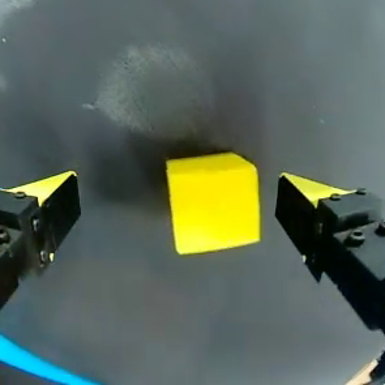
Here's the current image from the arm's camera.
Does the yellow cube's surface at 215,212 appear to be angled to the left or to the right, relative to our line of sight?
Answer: Right.
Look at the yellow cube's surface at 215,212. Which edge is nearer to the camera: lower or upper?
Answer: Upper.
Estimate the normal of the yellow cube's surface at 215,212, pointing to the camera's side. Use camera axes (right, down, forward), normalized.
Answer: x=0.08, y=0.26, z=-0.96
